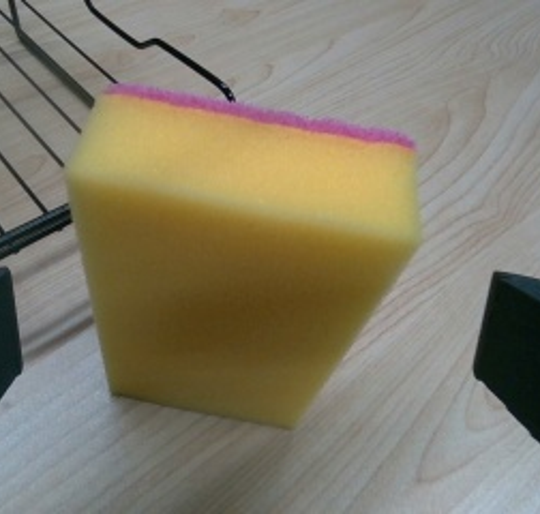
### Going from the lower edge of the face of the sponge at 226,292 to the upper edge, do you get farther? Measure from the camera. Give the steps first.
Normal (right, down, forward): (-0.09, 0.76, -0.64)
Result: No.

